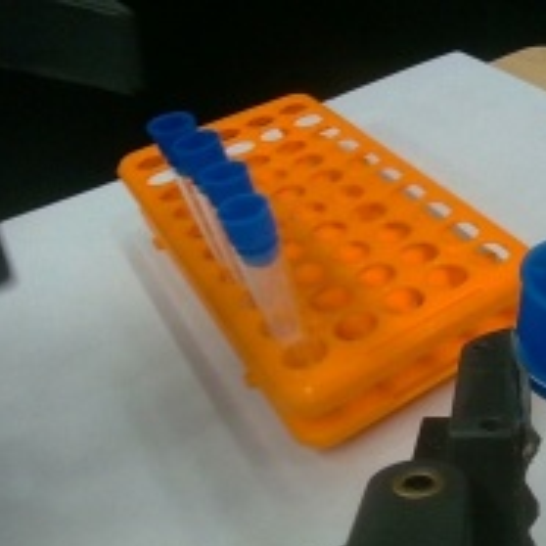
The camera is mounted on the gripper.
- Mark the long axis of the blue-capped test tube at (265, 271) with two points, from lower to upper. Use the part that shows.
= (290, 344) and (240, 195)
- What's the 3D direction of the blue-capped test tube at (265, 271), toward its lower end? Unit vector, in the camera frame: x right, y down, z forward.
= (0.21, 0.72, 0.67)
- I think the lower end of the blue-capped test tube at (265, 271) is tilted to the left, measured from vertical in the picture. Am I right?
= No
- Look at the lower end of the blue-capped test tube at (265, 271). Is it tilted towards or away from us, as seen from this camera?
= Away
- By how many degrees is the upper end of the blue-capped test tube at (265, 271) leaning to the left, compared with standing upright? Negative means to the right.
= -3
